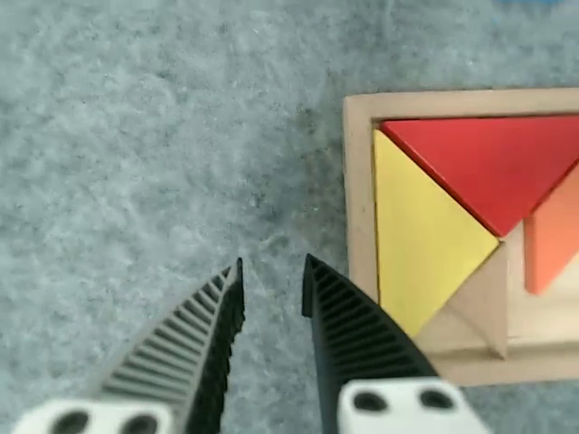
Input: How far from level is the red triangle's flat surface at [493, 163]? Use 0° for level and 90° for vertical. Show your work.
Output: Normal (right, down, forward): (0.03, -0.03, -1.00)
Up: (0.04, -0.02, -1.00)
Result: 1°.
